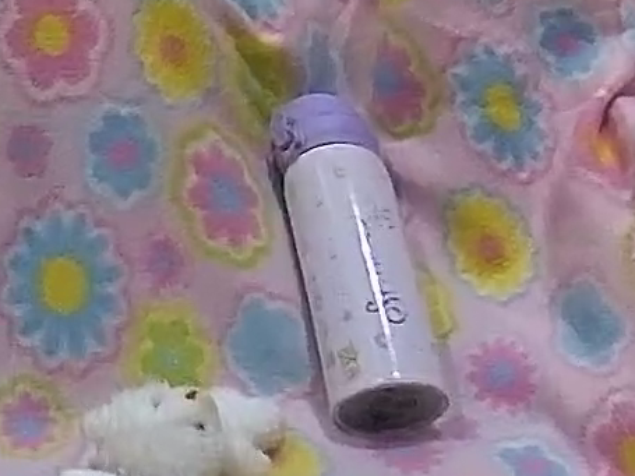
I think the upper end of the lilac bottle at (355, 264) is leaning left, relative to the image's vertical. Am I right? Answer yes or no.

yes

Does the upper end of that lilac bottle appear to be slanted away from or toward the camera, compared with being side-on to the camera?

away from the camera

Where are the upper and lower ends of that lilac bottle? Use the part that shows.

(305, 94) and (393, 438)

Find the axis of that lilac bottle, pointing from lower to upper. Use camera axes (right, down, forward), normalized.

(-0.17, -0.82, 0.55)

